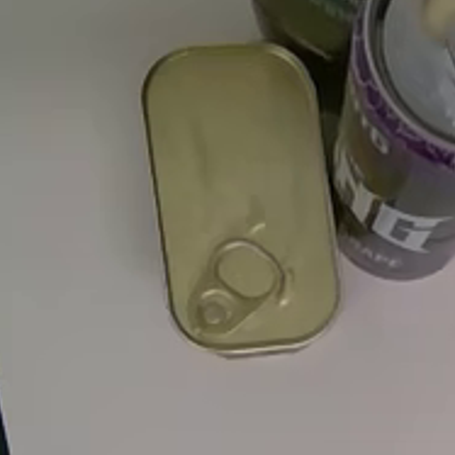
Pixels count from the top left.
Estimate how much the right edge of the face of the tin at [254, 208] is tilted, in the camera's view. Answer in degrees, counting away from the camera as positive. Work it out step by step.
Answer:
Normal (right, down, forward): [-0.08, -0.18, -0.98]
Result: -3
